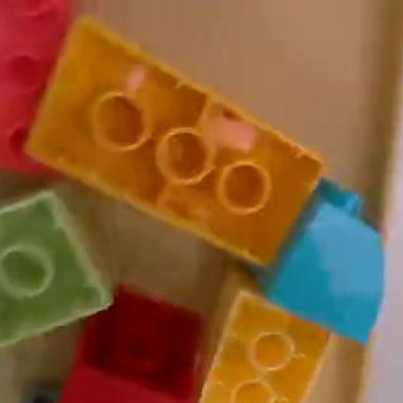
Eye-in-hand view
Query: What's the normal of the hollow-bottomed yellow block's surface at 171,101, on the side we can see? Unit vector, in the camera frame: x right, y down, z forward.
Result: x=0.07, y=0.21, z=-0.98
